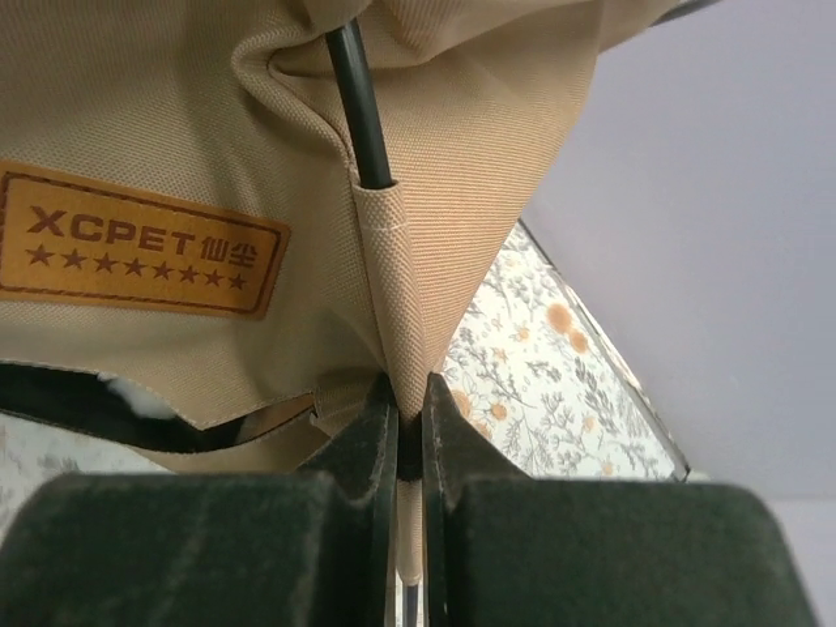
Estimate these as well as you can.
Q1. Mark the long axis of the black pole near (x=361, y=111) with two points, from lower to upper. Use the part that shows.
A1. (x=379, y=190) and (x=340, y=23)

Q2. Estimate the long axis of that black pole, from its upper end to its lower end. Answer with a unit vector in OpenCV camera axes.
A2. (0.22, 0.94, 0.26)

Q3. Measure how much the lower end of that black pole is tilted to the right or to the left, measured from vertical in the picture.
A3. 13° right

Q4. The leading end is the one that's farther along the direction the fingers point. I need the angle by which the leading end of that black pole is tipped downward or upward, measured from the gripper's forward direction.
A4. 56° up

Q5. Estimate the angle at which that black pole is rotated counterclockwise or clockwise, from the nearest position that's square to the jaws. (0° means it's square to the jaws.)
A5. 15° CCW

